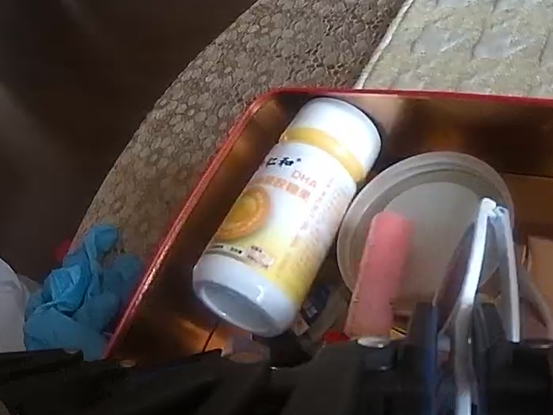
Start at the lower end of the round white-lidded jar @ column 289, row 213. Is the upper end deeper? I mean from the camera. Yes
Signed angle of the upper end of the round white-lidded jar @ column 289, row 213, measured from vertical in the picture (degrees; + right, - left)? 30
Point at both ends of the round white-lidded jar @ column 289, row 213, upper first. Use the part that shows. column 353, row 106 and column 229, row 322
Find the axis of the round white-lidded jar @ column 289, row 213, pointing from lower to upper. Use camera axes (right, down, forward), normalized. x=0.46, y=-0.75, z=0.48
